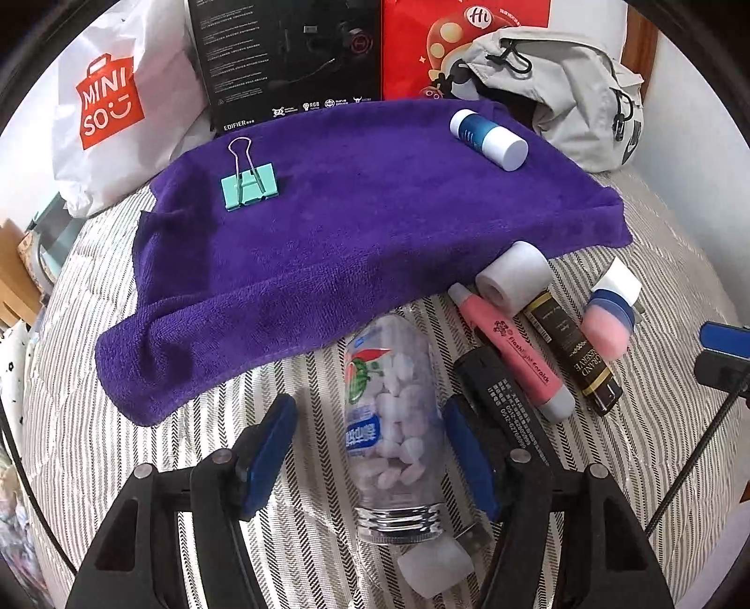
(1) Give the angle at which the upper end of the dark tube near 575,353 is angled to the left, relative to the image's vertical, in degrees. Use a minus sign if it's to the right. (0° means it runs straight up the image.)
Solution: 35
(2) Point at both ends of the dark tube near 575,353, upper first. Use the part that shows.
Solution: 533,298 and 611,410
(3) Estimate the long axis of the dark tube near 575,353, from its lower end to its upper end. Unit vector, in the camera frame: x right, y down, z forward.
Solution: [-0.46, -0.73, 0.50]
